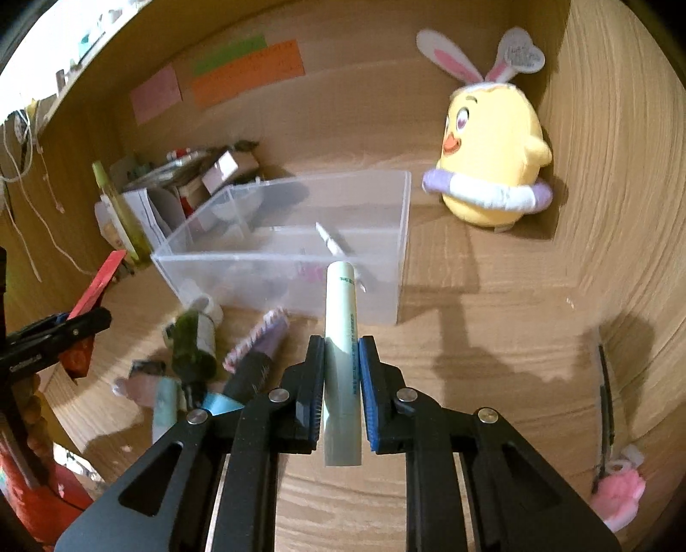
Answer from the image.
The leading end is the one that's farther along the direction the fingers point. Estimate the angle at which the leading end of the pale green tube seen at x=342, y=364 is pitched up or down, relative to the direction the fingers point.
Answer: 37° up
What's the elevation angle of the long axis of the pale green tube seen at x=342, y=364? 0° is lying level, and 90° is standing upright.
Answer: 10°
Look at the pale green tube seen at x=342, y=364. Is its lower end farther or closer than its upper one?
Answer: closer
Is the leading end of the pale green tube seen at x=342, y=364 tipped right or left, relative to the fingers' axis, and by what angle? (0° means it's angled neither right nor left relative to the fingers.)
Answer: 0°
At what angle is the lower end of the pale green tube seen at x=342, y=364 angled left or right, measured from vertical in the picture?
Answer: 1° right
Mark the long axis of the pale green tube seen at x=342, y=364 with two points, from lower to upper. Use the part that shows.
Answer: x=343, y=466 and x=341, y=261
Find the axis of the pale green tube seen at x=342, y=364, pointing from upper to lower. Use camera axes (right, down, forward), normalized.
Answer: (0.01, 0.78, -0.63)
